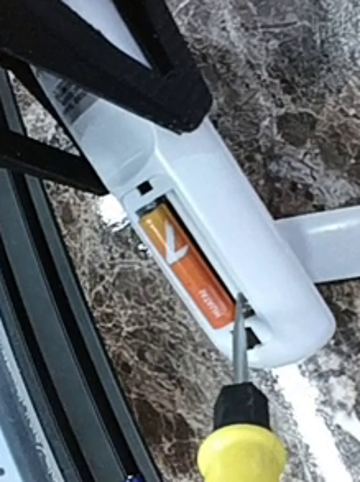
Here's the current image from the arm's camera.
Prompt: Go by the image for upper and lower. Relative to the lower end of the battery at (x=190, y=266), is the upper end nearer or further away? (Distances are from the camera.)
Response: Nearer

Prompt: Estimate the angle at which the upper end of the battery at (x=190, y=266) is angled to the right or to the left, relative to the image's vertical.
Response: Left by 34°

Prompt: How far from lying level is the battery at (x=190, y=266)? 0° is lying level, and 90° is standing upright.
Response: 23°

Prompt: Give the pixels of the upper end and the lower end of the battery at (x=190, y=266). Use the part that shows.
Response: (x=150, y=207) and (x=230, y=324)

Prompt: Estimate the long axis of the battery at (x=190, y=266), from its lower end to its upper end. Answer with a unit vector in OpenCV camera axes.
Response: x=-0.56, y=-0.82, z=-0.09

